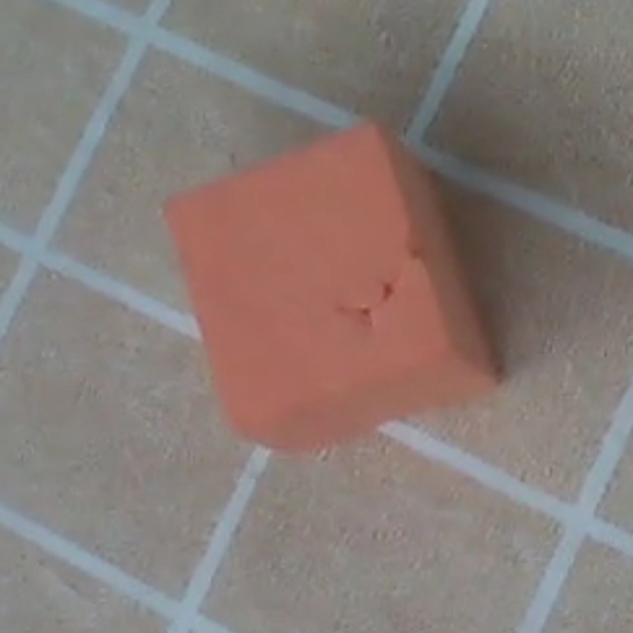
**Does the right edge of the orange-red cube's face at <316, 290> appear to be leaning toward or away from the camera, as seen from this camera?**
Toward

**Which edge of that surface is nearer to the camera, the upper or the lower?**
Lower

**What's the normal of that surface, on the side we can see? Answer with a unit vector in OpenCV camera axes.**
x=-0.27, y=-0.13, z=-0.95

